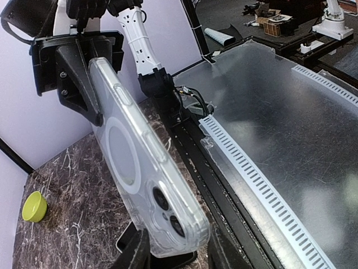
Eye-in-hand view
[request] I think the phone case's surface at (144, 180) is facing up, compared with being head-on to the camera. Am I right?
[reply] No.
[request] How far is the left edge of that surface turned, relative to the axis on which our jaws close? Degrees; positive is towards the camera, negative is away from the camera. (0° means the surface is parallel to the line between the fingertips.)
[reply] -48
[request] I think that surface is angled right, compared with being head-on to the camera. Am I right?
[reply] No.
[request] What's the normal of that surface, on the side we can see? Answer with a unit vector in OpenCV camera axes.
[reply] [-0.74, 0.21, -0.65]
